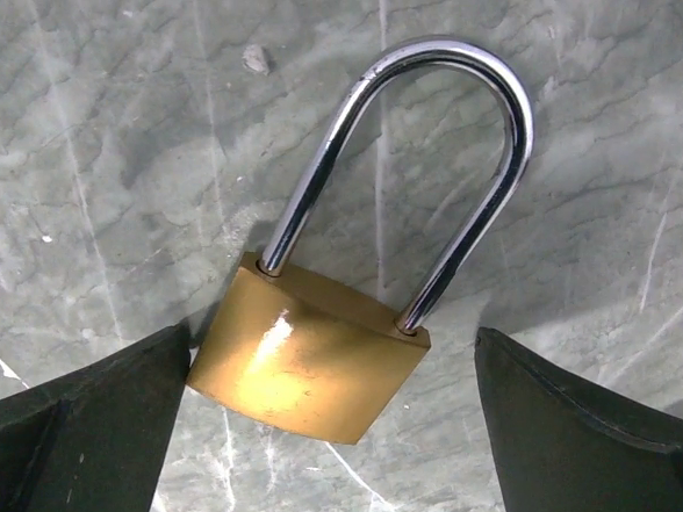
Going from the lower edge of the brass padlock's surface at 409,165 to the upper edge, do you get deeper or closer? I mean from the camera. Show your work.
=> Normal (right, down, forward): x=0.00, y=0.50, z=-0.86
Result: Closer
